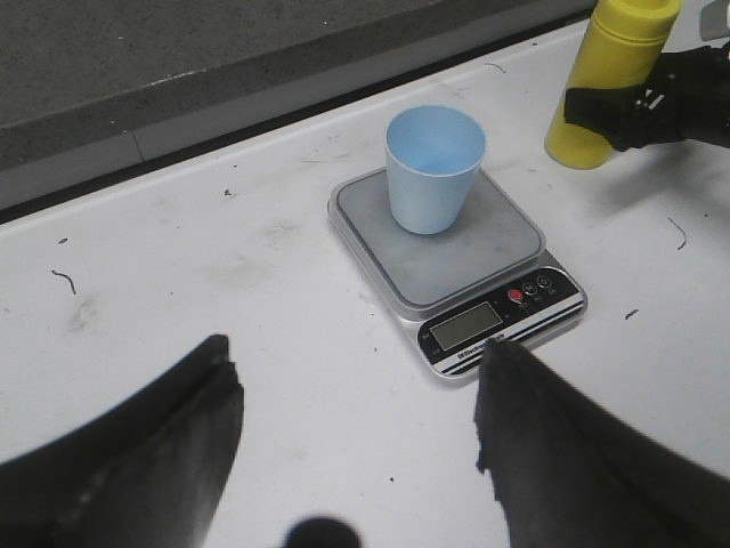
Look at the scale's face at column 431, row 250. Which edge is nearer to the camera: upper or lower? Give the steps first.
Normal (right, down, forward): x=0.03, y=-0.56, z=-0.83
Result: Lower.

